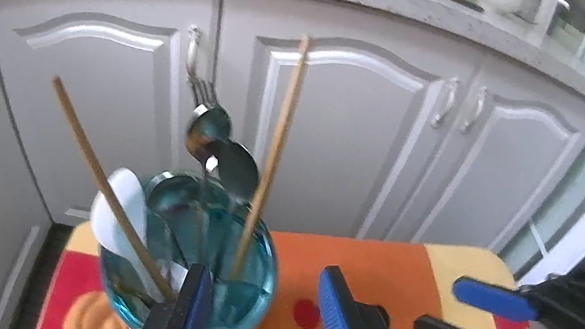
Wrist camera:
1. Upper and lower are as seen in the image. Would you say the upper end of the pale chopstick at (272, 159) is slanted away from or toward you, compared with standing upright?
away
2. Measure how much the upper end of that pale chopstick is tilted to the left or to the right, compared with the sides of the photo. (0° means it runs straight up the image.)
right by 18°
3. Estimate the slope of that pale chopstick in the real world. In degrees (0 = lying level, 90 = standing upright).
72°
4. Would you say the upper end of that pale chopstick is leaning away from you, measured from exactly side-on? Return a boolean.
false
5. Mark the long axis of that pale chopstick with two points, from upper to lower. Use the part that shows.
(311, 37) and (232, 281)
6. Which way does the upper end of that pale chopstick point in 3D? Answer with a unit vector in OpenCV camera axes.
[0.31, -0.87, -0.38]
